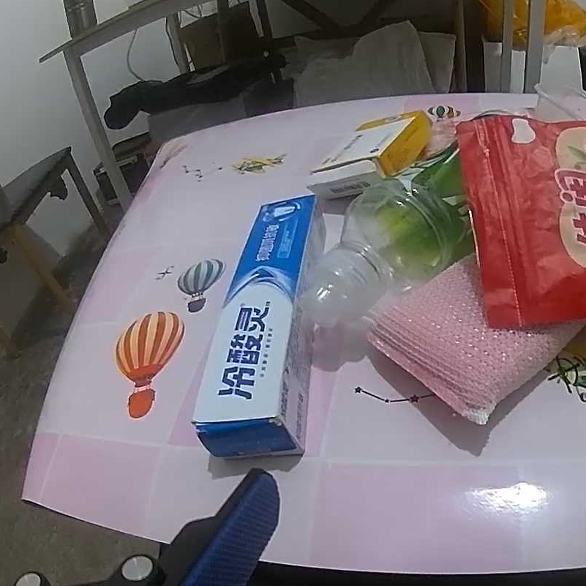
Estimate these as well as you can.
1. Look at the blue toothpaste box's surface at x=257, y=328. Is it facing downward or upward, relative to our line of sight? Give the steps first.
Normal (right, down, forward): (-0.26, -0.75, -0.61)
Result: Upward
